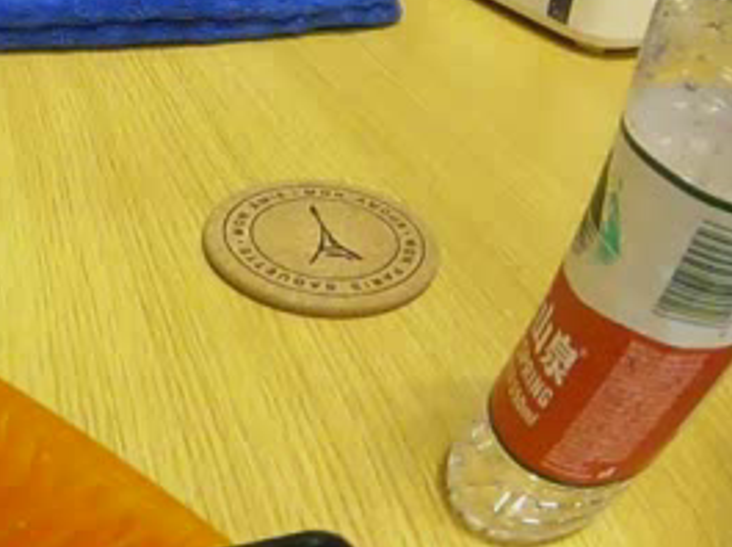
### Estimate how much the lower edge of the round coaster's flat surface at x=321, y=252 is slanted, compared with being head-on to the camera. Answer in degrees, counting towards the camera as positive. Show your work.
Normal (right, down, forward): (0.24, -0.76, -0.60)
Result: 53

